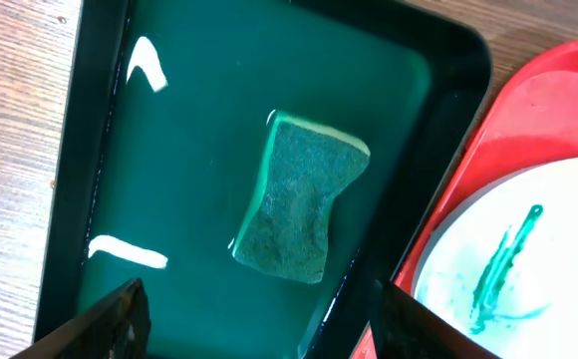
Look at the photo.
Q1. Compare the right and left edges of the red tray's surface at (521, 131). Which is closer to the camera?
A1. Left

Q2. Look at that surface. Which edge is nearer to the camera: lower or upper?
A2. Upper

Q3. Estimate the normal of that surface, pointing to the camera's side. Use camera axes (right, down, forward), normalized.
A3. (0.10, 0.30, -0.95)

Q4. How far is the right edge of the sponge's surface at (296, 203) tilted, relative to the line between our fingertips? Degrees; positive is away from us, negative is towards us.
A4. -1

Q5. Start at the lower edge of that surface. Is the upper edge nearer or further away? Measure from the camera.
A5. Nearer

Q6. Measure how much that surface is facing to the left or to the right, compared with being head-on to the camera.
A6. Right by 6 degrees

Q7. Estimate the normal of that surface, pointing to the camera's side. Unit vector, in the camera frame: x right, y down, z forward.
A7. (0.07, 0.31, -0.95)

